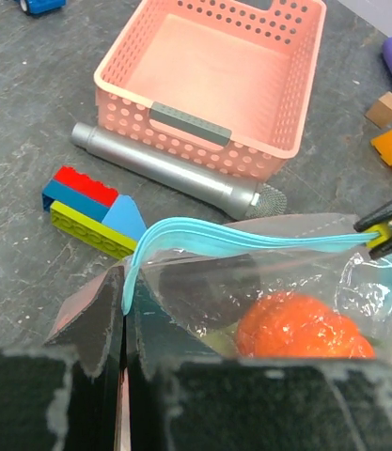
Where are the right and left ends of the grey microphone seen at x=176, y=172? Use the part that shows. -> x=282, y=216 and x=72, y=130
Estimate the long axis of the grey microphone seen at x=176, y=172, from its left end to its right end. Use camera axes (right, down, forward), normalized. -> x=0.92, y=0.40, z=-0.03
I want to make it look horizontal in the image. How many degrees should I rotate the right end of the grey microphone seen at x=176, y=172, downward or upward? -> turn it 22 degrees up
